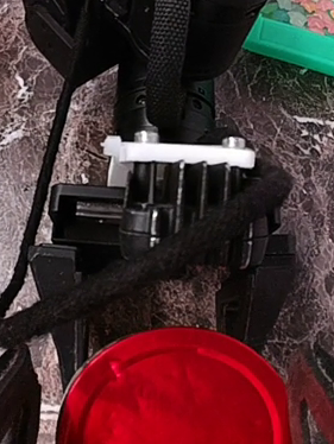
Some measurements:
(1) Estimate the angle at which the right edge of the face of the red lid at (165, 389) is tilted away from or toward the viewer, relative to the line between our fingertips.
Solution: Away from the viewer by 3 degrees.
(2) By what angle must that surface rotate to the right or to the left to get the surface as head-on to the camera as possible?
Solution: Turn it to the left by 3 degrees.
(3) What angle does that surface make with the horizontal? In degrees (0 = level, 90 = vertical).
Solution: 11 degrees.
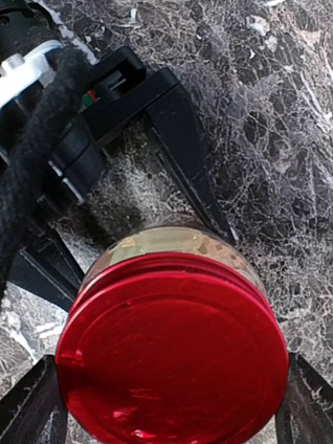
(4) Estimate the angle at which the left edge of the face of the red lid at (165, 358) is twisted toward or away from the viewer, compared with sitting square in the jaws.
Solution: Away from the viewer by 1 degree.
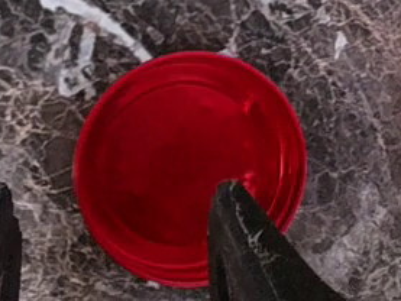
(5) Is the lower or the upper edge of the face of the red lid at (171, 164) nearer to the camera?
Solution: The upper edge.
